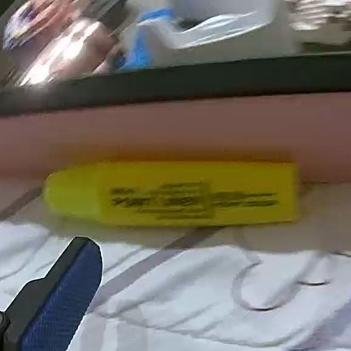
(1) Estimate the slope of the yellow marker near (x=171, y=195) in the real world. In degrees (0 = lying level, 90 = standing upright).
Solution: 2°.
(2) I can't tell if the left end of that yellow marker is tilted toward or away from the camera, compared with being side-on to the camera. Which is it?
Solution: Away.
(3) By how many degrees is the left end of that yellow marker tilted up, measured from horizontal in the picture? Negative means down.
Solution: 0
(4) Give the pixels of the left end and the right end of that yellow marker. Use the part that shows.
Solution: (x=43, y=193) and (x=300, y=193)
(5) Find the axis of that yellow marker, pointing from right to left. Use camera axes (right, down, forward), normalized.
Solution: [-0.94, 0.02, 0.33]
